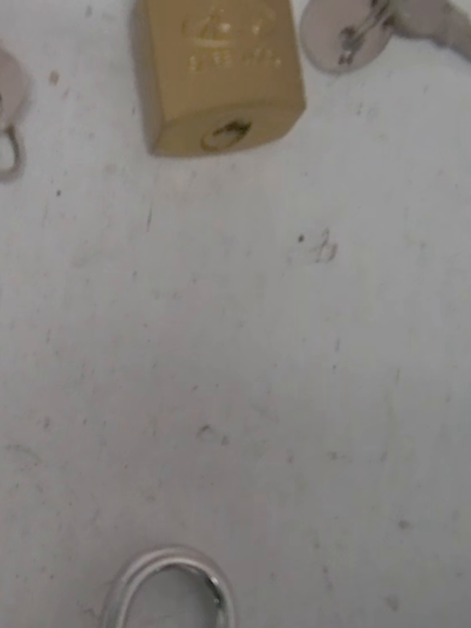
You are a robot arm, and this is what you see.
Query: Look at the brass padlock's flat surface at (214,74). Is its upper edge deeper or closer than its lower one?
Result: Deeper.
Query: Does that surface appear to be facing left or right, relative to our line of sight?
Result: Right.
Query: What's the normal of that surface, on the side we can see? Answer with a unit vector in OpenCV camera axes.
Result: x=0.42, y=-0.32, z=-0.85
